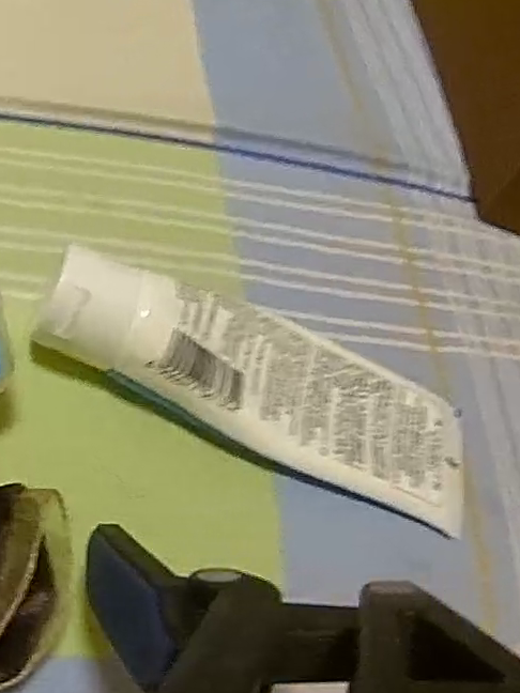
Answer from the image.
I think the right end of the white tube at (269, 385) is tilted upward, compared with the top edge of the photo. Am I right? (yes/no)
No.
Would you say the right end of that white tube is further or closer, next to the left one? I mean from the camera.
Further.
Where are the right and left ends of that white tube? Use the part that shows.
(482, 488) and (49, 288)
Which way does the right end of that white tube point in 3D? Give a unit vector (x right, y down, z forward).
[0.82, 0.38, 0.43]
